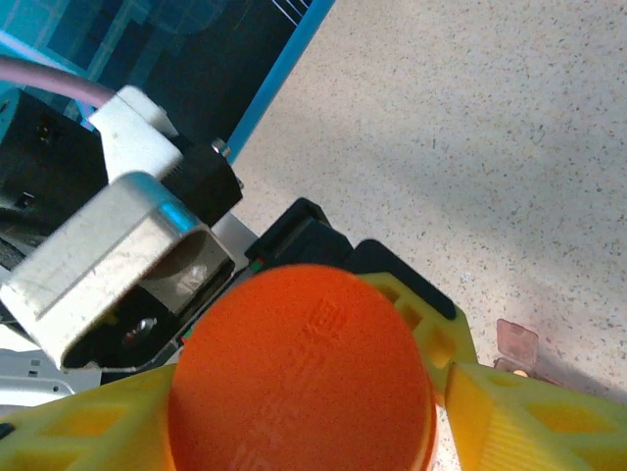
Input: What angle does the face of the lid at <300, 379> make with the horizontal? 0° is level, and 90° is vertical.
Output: 37 degrees.
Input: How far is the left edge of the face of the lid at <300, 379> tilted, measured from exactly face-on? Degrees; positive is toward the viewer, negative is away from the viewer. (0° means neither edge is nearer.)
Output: -4
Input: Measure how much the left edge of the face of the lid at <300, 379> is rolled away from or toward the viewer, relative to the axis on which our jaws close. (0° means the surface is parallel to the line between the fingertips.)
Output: 2 degrees away.
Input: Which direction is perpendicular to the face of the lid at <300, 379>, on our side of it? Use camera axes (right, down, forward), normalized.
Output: (-0.04, -0.46, -0.89)
